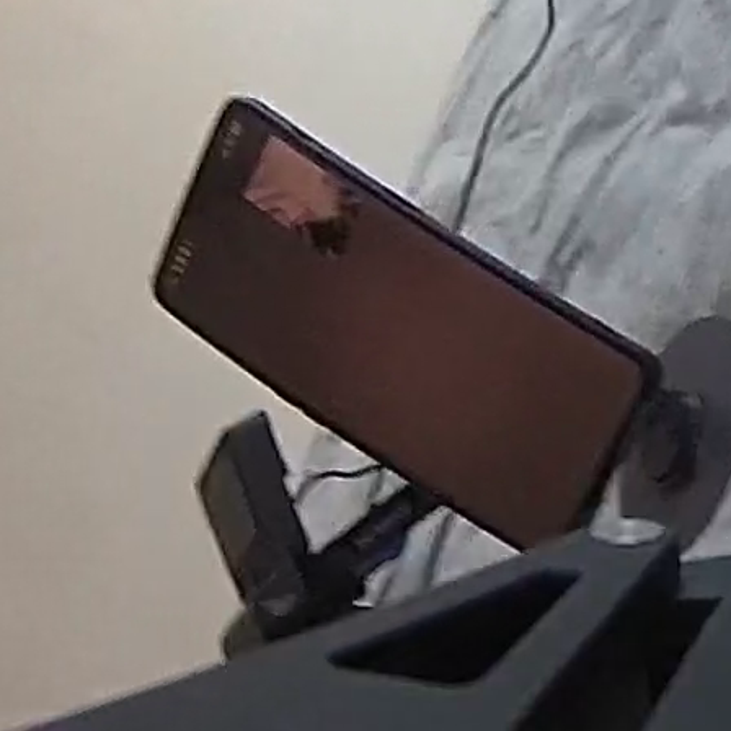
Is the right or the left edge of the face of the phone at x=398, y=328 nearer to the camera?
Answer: The right edge.
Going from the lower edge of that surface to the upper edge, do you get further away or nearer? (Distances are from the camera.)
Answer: Nearer.
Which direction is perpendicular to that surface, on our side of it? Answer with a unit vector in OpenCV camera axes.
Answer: [-0.41, 0.20, -0.89]
